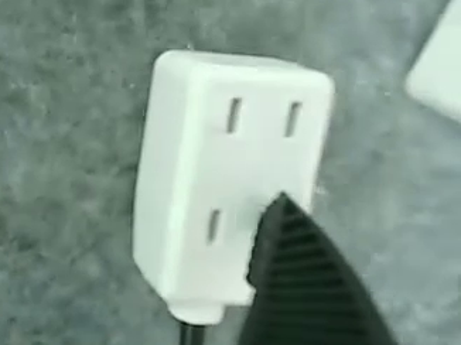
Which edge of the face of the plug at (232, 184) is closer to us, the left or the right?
The left edge.
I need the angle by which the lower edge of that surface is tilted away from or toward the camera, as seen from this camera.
Away from the camera by 18 degrees.
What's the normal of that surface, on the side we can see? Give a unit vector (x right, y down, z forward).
(0.44, 0.26, -0.86)
